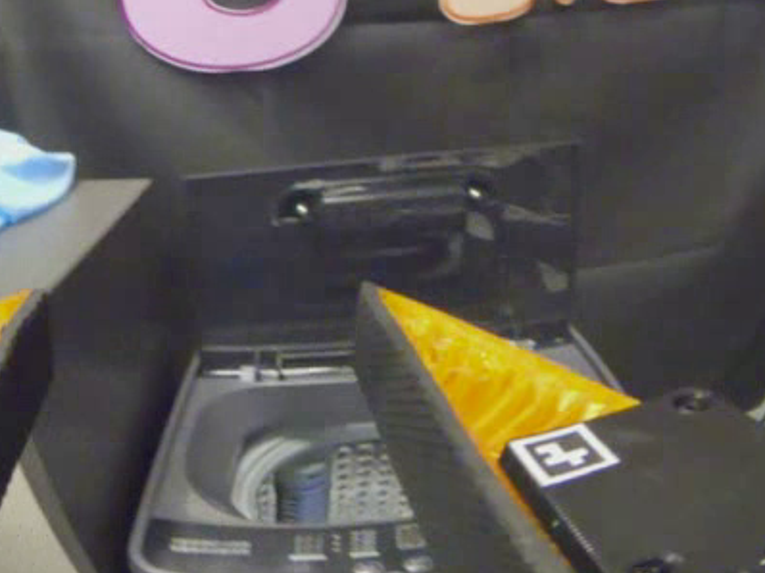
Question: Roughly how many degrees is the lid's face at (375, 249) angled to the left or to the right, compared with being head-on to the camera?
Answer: right by 5°

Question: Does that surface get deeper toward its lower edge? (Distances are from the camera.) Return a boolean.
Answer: true

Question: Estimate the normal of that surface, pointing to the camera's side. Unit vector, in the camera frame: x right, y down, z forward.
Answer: [0.09, 0.43, -0.90]

